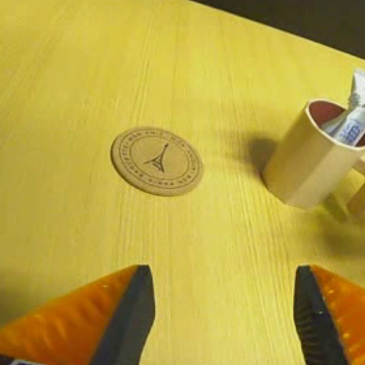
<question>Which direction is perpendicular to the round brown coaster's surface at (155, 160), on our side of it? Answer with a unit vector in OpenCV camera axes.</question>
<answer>(0.34, -0.59, -0.73)</answer>
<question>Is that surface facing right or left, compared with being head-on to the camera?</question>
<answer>right</answer>
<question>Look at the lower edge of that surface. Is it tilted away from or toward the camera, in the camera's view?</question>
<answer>toward</answer>
